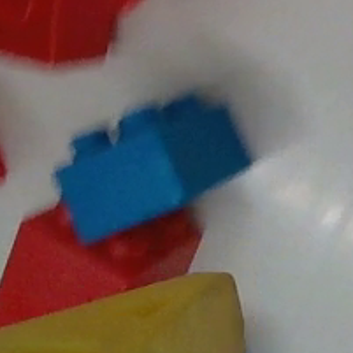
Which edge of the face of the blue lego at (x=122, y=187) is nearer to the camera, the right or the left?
right
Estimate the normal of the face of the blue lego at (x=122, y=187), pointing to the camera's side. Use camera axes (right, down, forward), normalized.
(-0.55, 0.23, -0.80)
